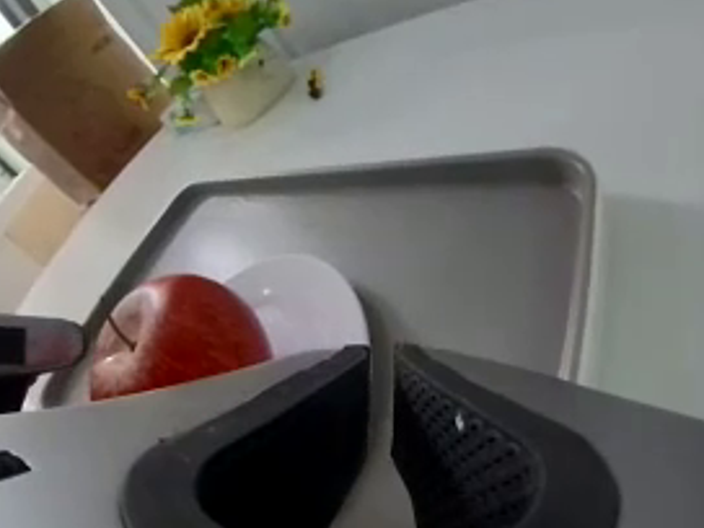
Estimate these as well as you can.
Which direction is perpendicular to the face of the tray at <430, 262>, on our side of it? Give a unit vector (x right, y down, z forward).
x=-0.53, y=-0.47, z=-0.70
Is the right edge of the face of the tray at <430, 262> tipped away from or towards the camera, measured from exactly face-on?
Towards the camera.
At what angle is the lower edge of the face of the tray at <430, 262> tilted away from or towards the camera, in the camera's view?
30° towards the camera.
